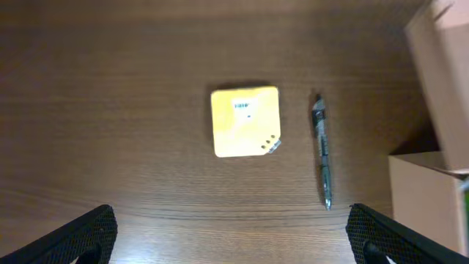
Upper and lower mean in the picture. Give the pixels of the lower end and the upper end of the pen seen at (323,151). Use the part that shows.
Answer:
(329,210) and (316,95)
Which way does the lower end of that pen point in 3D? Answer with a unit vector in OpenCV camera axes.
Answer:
(0.13, 0.99, 0.03)
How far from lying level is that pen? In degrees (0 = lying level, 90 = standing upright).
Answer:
2°
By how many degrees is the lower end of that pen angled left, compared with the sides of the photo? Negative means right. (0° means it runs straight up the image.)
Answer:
-7
